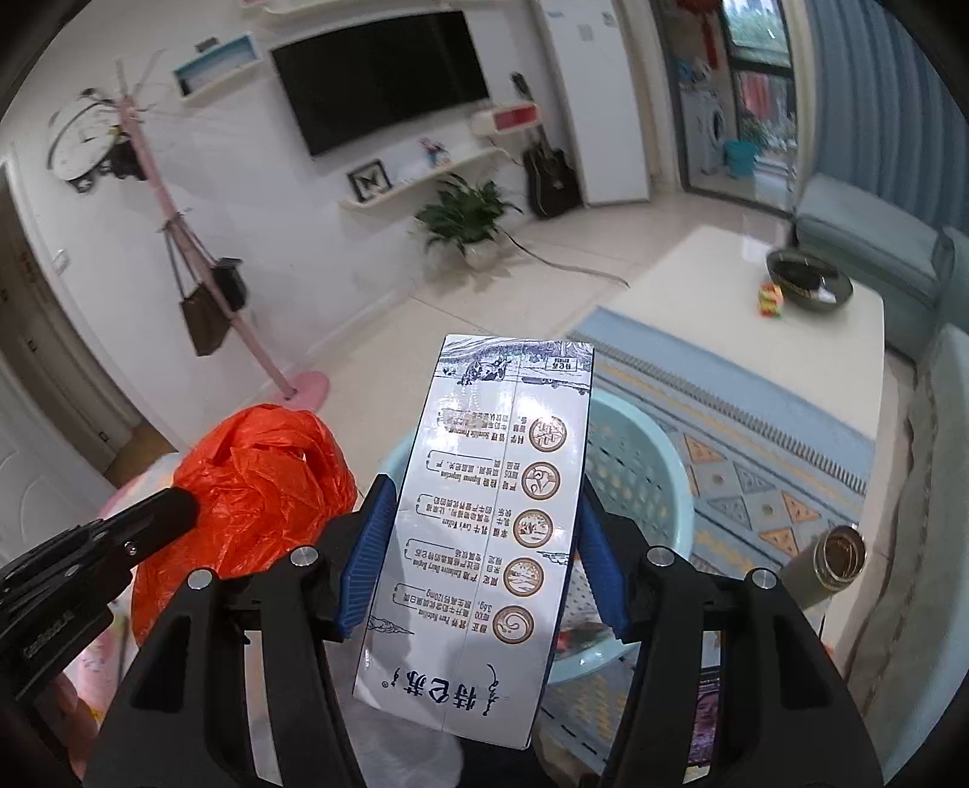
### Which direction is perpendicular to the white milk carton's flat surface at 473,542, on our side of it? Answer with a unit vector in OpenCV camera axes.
x=-0.20, y=-0.44, z=-0.87

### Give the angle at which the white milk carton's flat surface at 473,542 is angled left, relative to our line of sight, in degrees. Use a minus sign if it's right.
13

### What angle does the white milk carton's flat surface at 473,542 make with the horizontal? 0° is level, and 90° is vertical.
17 degrees

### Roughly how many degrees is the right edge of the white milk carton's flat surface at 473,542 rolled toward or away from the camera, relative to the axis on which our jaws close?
toward the camera by 11 degrees

